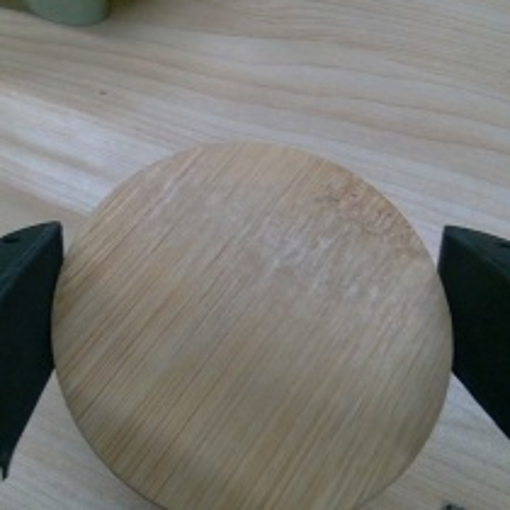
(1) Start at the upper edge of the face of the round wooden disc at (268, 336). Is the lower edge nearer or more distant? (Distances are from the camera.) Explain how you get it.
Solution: Normal (right, down, forward): (0.11, -0.29, -0.95)
Result: Nearer
